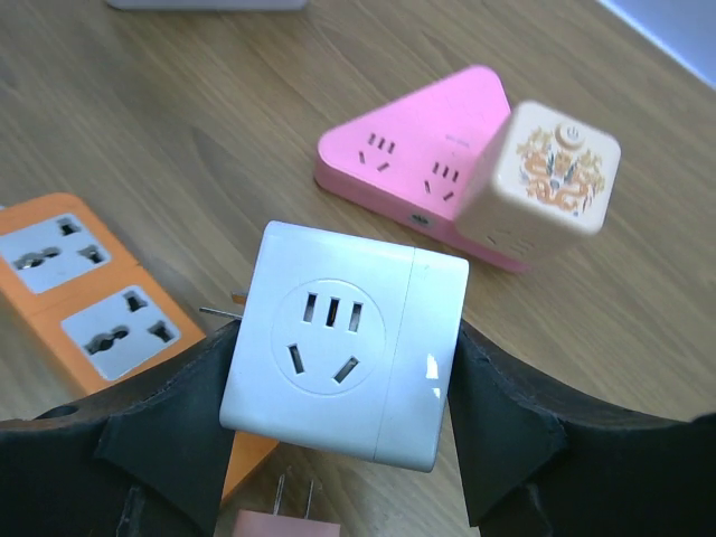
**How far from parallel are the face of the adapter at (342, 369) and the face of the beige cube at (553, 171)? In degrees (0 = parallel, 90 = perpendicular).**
10 deg.

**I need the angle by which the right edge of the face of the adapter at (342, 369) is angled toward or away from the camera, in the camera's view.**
Toward by 4 deg.

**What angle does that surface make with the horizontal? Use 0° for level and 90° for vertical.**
21 deg.

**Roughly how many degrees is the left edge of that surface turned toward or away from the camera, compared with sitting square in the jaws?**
Away by 1 deg.

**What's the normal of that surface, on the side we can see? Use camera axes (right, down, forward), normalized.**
(-0.04, -0.21, -0.98)

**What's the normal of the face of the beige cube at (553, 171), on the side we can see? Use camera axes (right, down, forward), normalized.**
(0.12, -0.28, -0.95)

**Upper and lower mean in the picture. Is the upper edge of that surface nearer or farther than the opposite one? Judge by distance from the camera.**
Farther.

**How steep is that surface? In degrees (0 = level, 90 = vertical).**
12 deg.

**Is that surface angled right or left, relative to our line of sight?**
Right.

